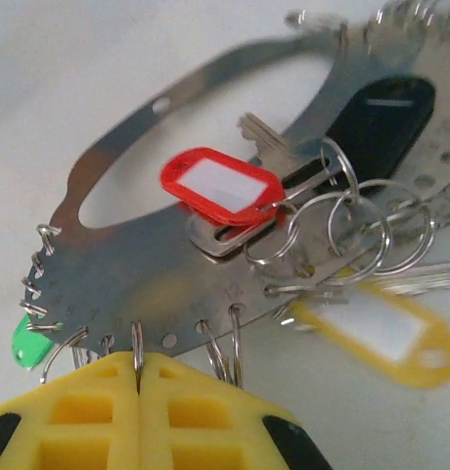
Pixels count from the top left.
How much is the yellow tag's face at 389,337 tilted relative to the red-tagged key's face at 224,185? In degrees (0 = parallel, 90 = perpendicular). 22°
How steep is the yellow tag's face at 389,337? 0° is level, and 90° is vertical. 4°
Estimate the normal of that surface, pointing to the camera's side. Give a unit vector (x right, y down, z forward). [-0.24, -0.24, -0.94]
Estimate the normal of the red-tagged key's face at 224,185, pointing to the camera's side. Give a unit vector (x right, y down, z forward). [-0.26, -0.58, -0.77]
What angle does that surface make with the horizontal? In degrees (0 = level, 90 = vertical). 18°
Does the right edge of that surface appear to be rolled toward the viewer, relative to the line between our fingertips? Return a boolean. True
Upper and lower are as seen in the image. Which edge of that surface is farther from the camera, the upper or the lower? Upper
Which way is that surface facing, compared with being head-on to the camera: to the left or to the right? Left
